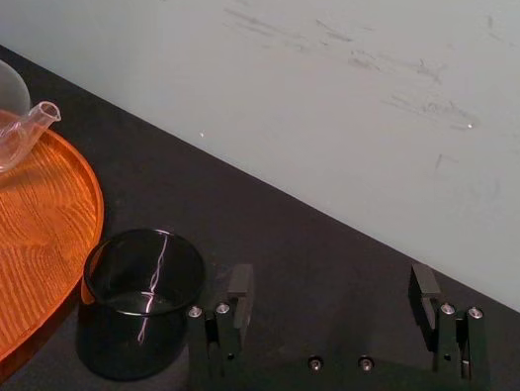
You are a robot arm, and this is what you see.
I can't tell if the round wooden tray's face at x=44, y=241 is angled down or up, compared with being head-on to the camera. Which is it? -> up
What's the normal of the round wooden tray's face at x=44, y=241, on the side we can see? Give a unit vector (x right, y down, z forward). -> (0.26, -0.79, -0.56)
